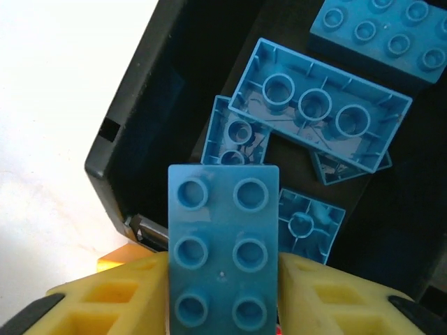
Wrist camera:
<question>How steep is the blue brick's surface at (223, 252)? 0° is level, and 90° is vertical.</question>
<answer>9°</answer>
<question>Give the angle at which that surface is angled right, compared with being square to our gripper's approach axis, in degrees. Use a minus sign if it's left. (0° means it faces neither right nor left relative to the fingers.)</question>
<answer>-3</answer>
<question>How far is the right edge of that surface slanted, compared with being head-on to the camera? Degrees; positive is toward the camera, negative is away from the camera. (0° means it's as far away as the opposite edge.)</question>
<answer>3</answer>
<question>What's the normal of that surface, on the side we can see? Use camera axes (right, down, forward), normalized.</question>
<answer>x=-0.04, y=0.02, z=-1.00</answer>
